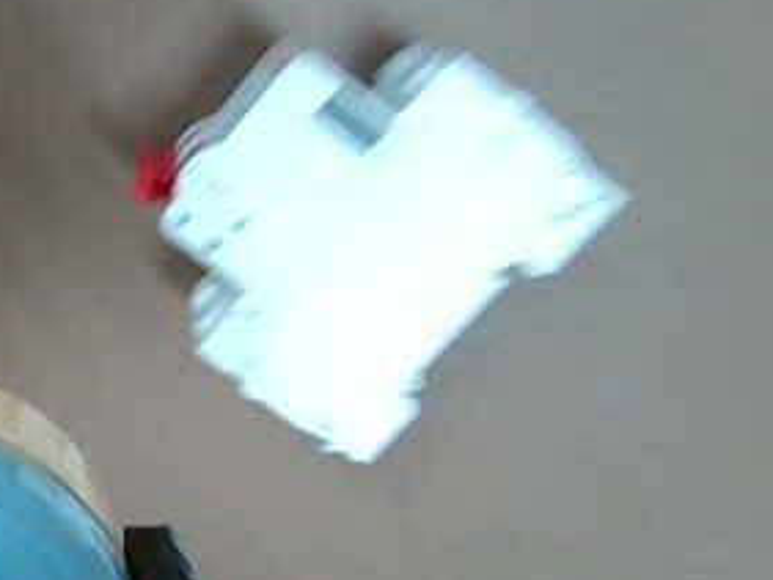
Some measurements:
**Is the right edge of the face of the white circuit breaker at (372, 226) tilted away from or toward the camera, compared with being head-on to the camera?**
Away from the camera.

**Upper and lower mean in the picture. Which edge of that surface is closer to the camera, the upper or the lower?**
The upper edge.

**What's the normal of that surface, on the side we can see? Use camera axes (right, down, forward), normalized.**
x=0.19, y=0.30, z=-0.94

